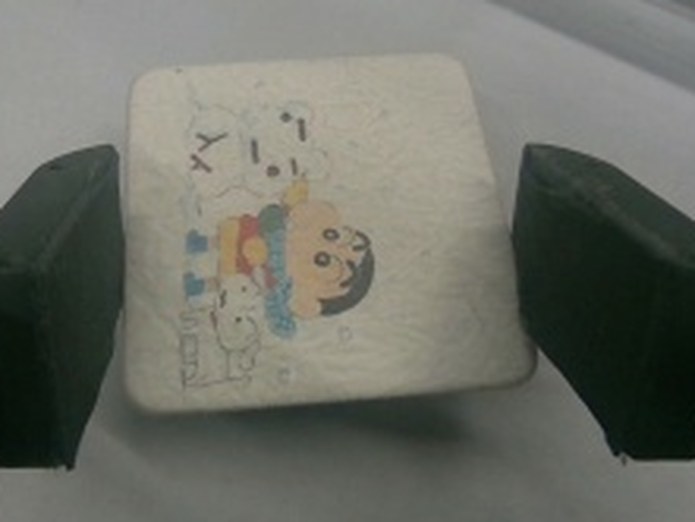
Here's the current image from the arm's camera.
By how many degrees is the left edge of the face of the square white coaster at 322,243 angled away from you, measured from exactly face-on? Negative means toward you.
-5
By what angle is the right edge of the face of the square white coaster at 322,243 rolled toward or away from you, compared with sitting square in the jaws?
0°
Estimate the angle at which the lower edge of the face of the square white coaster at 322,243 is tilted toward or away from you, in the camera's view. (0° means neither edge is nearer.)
toward by 21°
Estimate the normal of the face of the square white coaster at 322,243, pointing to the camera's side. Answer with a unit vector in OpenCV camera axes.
(0.11, -0.34, -0.93)
